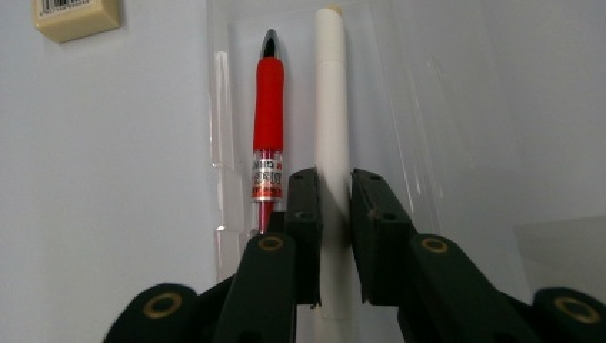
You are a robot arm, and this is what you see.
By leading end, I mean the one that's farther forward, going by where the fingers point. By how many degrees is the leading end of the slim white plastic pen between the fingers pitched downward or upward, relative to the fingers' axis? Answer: 57° upward
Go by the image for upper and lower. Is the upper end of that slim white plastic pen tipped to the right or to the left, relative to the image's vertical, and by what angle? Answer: 1° to the left
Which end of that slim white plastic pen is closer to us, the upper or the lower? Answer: The lower end
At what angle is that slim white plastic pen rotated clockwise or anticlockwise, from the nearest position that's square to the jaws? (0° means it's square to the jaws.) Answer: 0°
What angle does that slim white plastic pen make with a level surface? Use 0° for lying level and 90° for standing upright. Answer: 2°
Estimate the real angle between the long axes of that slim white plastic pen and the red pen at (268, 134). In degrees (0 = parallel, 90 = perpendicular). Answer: 2°
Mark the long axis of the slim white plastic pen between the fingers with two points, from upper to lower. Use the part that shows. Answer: (329, 6) and (338, 342)
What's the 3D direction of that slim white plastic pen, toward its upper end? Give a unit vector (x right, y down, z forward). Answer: (0.00, -0.97, 0.26)
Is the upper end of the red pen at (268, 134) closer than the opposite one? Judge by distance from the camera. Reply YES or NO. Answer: NO
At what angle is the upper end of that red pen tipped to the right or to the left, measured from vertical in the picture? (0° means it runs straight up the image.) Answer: 2° to the right
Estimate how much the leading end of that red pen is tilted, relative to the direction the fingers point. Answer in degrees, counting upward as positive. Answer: 59
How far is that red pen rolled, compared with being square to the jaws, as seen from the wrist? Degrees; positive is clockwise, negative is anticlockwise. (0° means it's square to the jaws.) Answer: 0
